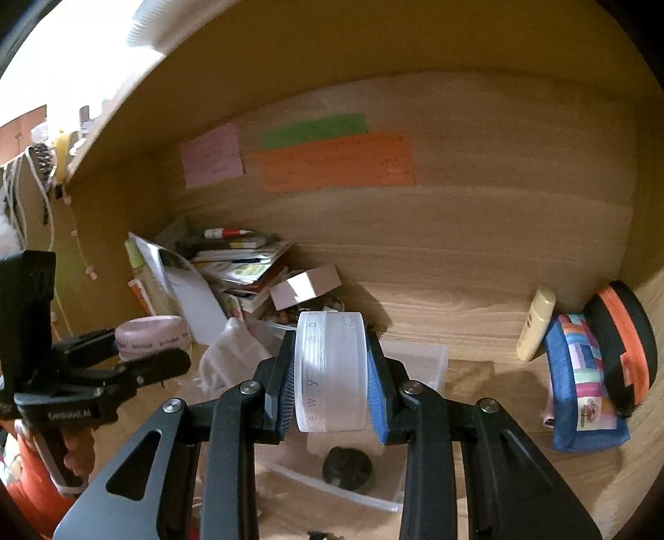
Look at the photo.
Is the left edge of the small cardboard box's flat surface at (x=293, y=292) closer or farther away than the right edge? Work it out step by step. Normal (right, down, forward): x=-0.47, y=0.22, z=-0.86
Result: farther away
